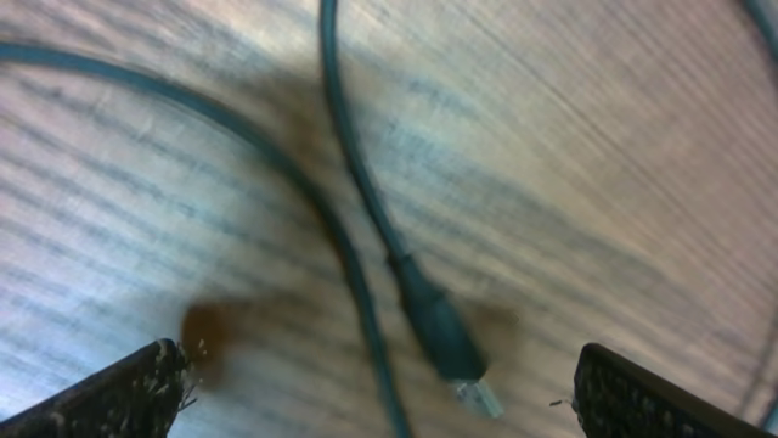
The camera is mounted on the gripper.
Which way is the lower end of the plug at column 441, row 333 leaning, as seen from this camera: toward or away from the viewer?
away

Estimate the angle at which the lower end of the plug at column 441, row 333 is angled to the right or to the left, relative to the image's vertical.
29 deg right

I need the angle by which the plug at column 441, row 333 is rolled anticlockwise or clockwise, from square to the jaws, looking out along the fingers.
29 deg anticlockwise

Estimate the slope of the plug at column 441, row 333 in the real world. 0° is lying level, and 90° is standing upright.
0 deg

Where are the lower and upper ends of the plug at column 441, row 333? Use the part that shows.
column 490, row 420 and column 399, row 257

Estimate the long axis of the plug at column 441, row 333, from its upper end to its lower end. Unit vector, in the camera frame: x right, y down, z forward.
x=0.47, y=0.85, z=0.22

